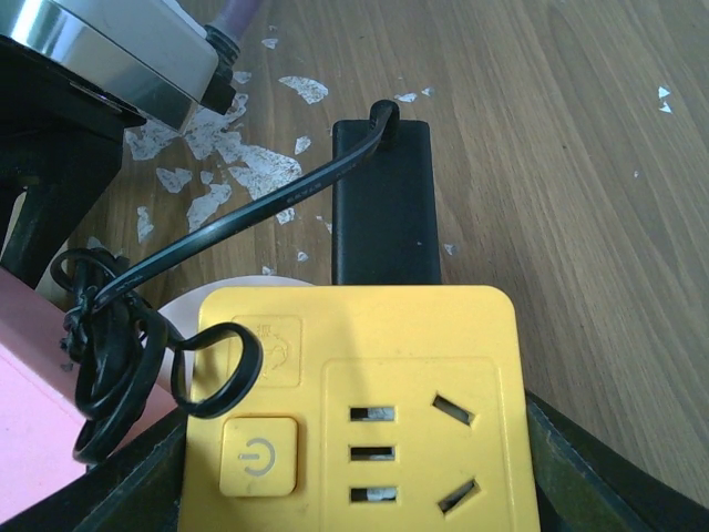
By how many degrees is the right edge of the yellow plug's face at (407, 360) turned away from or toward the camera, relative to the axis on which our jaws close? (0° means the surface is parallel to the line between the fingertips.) 2 degrees away
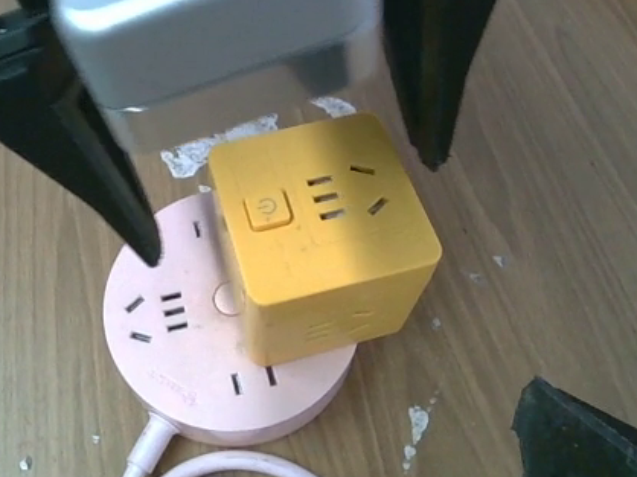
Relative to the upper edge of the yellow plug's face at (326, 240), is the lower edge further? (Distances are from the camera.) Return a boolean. False
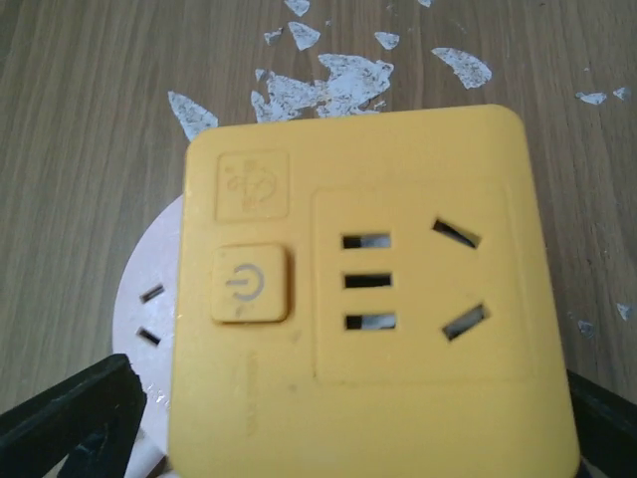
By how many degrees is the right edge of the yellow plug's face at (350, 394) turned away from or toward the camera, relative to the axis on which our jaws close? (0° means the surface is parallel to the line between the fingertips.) 6 degrees toward
